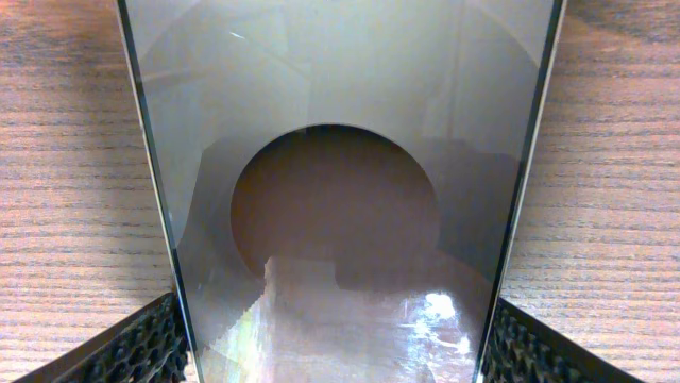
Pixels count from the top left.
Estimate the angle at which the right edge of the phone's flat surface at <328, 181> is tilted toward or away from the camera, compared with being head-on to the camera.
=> toward by 3°
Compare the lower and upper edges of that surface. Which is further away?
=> lower
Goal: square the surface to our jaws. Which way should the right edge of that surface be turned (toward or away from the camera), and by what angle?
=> turn it away from the camera by 1°
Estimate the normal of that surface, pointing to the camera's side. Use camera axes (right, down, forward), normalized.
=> (-0.02, 0.38, -0.93)
